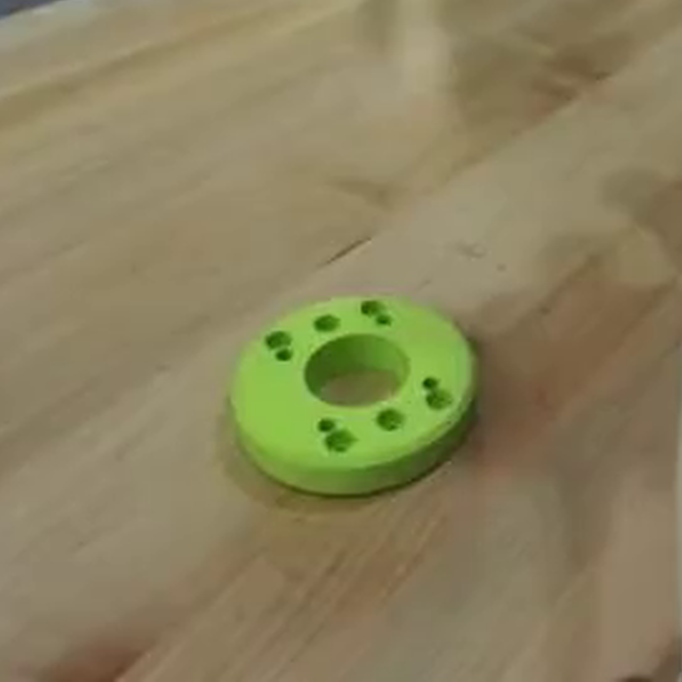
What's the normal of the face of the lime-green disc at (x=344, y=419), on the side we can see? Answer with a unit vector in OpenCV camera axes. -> (-0.08, -0.71, -0.70)
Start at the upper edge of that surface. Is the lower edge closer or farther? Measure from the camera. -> closer
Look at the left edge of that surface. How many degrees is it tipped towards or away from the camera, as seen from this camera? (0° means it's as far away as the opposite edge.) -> 6° away
